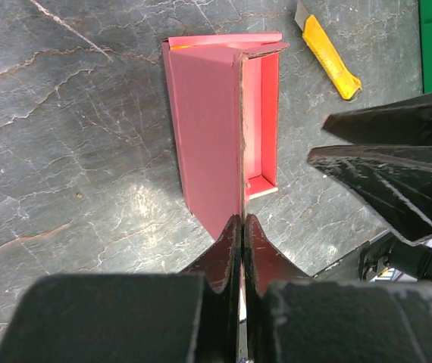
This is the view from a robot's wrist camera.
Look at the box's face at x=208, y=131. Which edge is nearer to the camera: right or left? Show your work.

Normal (right, down, forward): x=-0.91, y=0.24, z=-0.33
Result: right

